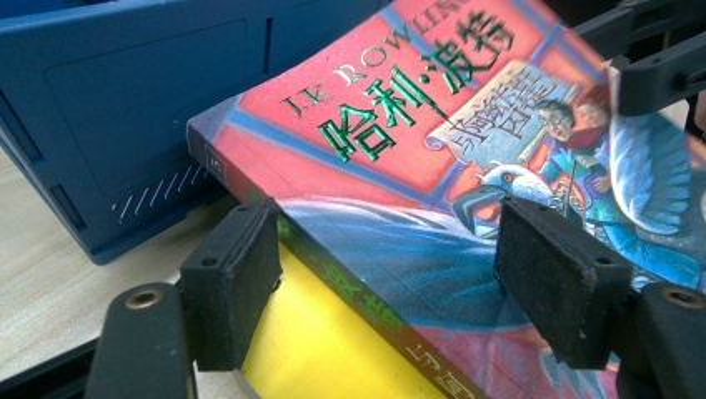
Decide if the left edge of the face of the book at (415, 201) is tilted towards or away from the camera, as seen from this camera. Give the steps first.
Normal (right, down, forward): (0.25, -0.49, -0.83)
Result: Towards
